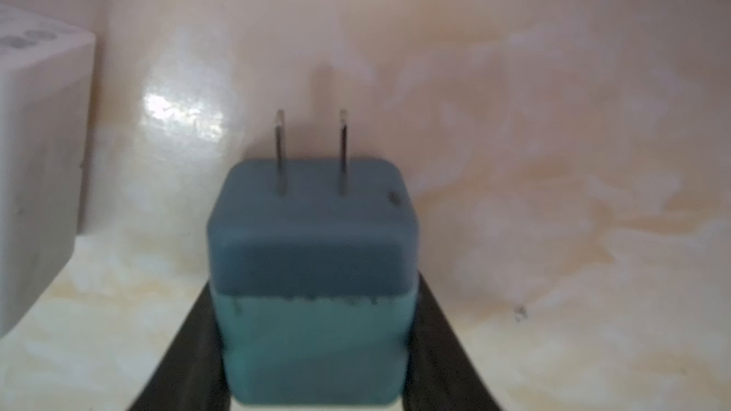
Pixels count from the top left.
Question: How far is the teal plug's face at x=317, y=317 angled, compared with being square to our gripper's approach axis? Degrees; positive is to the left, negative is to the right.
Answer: 2

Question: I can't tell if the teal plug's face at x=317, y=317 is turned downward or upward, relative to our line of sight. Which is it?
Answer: down

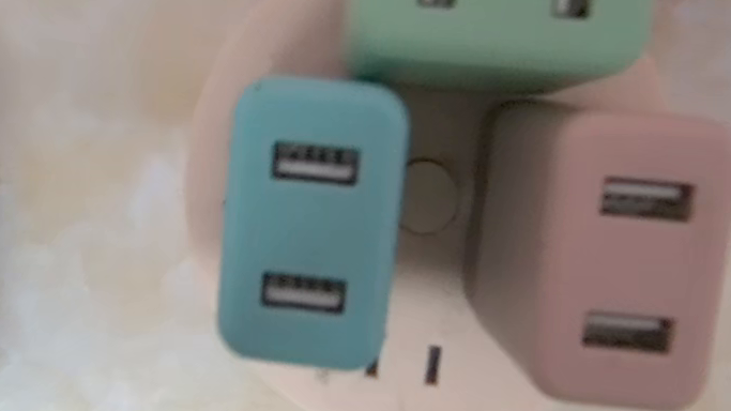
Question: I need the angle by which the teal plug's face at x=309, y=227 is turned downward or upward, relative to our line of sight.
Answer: down by 11 deg

